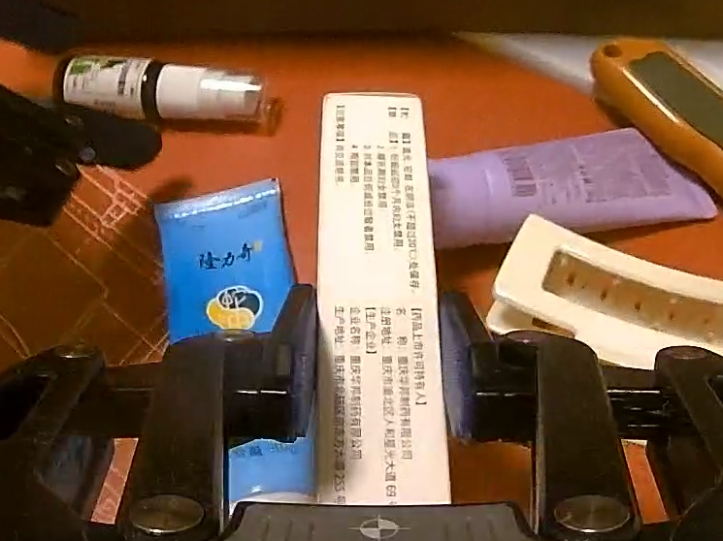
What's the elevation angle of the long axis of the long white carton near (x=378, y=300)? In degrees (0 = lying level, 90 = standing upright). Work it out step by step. Ends: upper (x=374, y=93); lower (x=383, y=505)
Axis, lower to upper (right, down, forward): x=-0.01, y=-0.87, z=0.49
Up: x=-0.09, y=-0.43, z=-0.90
Result: 3 degrees.
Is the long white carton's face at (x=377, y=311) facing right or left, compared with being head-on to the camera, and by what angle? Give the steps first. Normal (right, down, forward): x=-0.02, y=-0.49, z=-0.87
Result: 0 degrees.
